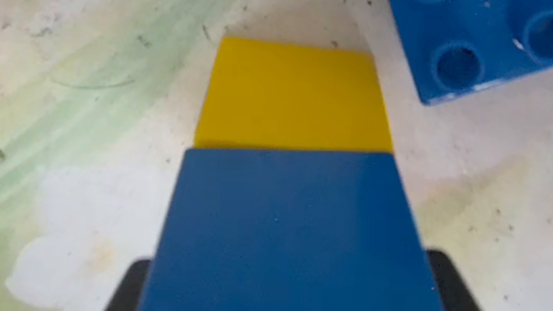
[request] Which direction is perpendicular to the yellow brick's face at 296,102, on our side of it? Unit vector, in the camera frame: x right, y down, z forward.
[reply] [0.06, -0.88, -0.47]
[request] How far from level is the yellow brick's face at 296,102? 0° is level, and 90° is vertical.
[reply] 88°
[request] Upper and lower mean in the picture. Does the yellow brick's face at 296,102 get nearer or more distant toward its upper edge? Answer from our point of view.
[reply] more distant
